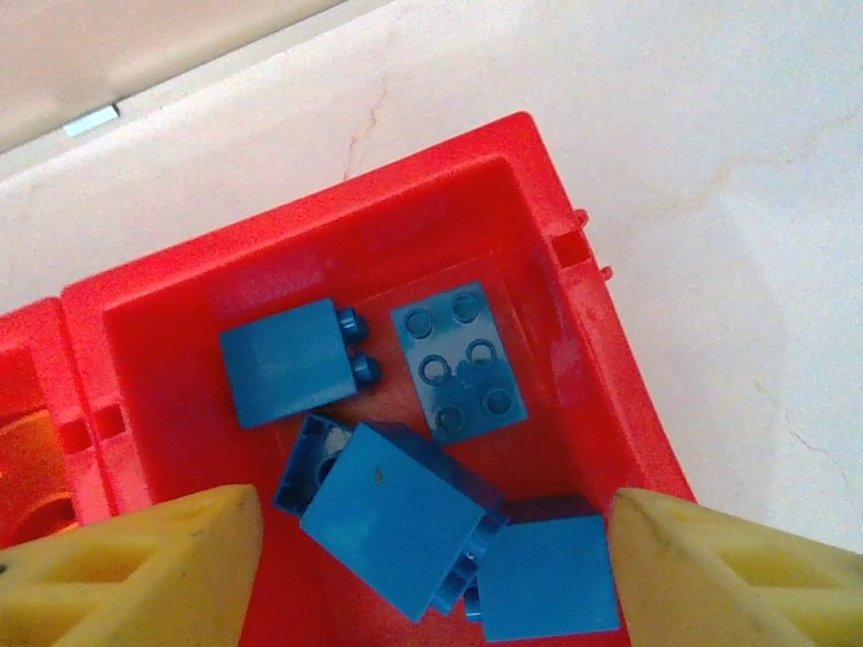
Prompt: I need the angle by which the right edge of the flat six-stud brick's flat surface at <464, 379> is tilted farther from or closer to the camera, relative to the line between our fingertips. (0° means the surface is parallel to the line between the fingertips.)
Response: Closer by 5 deg.

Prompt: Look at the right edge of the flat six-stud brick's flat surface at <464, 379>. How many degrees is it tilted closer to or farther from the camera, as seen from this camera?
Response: Closer by 2 deg.

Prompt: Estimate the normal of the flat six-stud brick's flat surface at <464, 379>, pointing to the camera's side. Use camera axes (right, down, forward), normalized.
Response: (-0.09, -0.07, -0.99)

